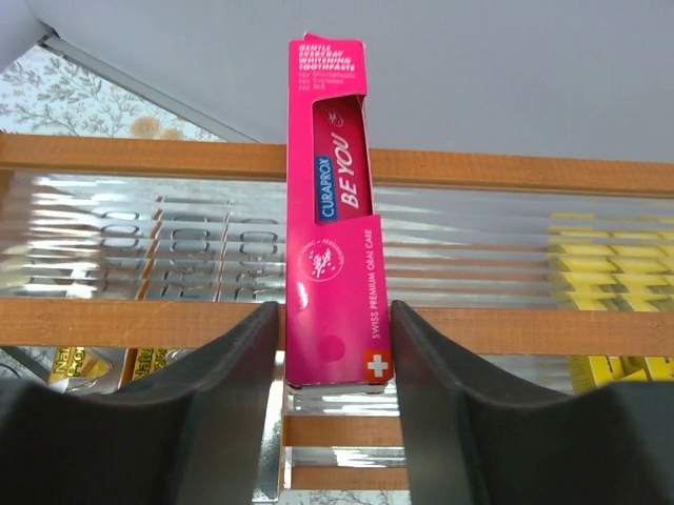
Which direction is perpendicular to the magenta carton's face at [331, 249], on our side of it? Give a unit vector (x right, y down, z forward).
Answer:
[0.04, -0.41, -0.91]
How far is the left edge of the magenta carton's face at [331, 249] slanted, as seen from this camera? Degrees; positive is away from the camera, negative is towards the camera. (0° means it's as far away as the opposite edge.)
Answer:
-2
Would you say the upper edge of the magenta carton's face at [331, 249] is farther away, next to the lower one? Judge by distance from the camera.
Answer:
yes
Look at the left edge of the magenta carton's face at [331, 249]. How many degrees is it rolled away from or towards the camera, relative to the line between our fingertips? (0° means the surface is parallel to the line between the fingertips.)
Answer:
3° towards
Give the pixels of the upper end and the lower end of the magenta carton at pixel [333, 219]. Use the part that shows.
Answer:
[317, 34] and [348, 391]
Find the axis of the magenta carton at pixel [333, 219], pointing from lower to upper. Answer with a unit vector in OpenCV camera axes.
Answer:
[-0.08, -0.87, 0.48]
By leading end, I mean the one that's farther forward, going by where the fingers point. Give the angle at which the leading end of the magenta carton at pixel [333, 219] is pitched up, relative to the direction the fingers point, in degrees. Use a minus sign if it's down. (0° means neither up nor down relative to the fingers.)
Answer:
12
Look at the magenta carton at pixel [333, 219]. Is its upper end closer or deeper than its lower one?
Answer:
deeper
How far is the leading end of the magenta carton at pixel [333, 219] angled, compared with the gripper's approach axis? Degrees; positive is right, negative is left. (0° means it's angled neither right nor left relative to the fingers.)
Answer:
-5
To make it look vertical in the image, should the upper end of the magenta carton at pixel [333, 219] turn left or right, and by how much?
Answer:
turn it 5° right
